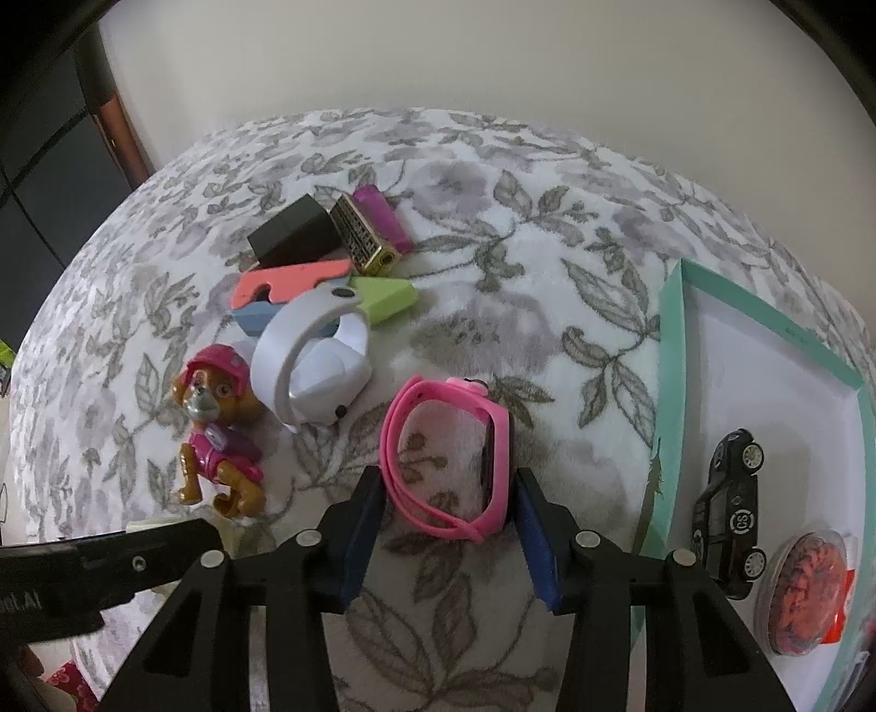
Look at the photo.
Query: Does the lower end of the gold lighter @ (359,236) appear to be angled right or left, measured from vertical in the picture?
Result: Right.
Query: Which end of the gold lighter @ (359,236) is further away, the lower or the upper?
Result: The upper end.
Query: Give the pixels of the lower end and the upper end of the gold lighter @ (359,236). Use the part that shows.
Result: (384,273) and (335,199)
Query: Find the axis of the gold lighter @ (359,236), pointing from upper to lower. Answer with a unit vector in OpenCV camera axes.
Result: [0.47, 0.73, -0.50]
